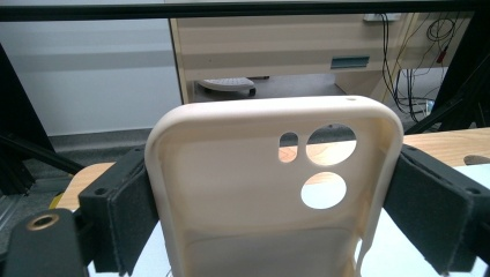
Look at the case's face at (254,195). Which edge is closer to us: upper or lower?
The upper edge
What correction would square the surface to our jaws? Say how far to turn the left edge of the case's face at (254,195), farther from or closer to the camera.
Turn it farther from the camera by 5°
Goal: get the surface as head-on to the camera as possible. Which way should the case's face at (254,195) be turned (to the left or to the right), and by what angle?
Turn it to the left by 8°
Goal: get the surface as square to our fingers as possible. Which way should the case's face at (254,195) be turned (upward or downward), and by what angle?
Turn it upward by 6°
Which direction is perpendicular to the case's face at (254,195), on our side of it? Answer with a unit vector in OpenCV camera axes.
x=0.08, y=0.39, z=-0.92
